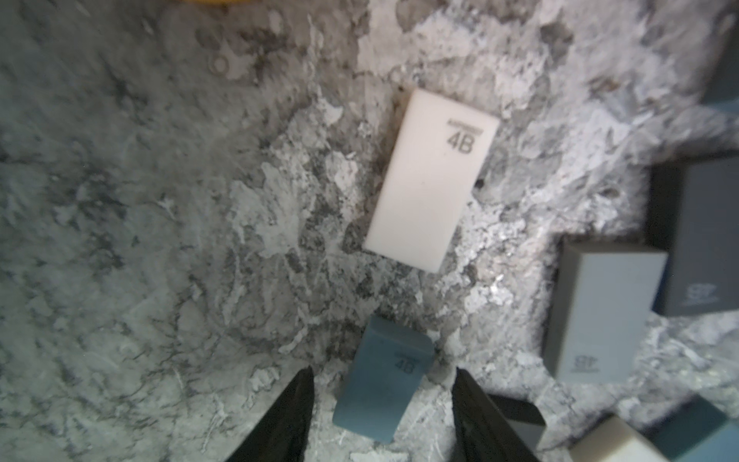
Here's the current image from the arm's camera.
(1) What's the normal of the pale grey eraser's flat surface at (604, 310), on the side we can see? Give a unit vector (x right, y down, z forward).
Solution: x=-0.07, y=0.28, z=-0.96
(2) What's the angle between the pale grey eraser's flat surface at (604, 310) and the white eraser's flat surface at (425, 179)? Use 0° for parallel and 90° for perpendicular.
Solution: 2°
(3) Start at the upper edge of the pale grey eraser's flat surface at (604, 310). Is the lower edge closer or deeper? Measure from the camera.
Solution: deeper
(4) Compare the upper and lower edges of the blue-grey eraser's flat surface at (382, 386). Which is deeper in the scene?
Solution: the lower edge
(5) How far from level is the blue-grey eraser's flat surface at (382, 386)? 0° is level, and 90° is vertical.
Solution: 0°
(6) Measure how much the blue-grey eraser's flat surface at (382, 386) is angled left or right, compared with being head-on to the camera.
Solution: left by 4°
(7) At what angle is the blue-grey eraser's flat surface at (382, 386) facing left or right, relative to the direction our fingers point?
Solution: left by 4°
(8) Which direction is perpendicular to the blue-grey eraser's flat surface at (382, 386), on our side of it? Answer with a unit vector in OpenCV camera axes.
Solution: x=-0.09, y=0.28, z=-0.96
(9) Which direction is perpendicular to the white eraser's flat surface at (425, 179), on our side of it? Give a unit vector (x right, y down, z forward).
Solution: x=-0.11, y=0.30, z=-0.95
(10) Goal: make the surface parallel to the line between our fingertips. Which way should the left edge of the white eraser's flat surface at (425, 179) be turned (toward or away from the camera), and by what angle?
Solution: turn it toward the camera by 4°
